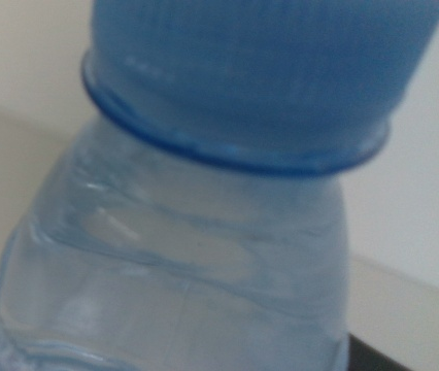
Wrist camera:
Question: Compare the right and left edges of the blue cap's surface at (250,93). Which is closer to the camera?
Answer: the right edge

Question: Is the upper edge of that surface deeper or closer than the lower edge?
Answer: closer

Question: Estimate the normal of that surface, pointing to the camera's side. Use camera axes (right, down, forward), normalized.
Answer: (-0.38, 0.58, -0.72)

